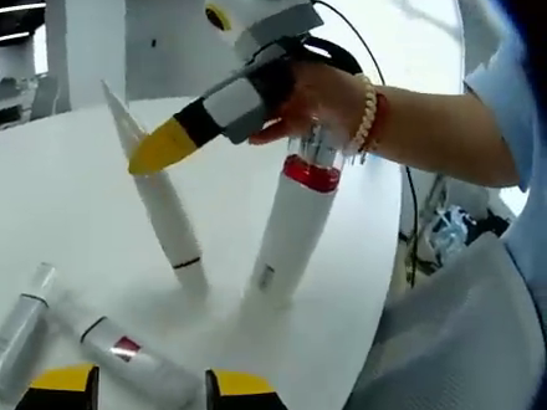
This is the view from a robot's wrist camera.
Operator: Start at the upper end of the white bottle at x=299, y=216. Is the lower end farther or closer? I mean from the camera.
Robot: Farther.
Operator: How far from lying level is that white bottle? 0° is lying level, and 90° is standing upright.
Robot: 85 degrees.
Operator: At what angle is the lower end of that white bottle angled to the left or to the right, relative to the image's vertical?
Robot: 19 degrees left.
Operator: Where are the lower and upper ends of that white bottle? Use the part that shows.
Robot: x=264, y=301 and x=323, y=128
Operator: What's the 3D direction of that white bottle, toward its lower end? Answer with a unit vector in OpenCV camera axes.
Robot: [-0.28, 0.89, 0.36]
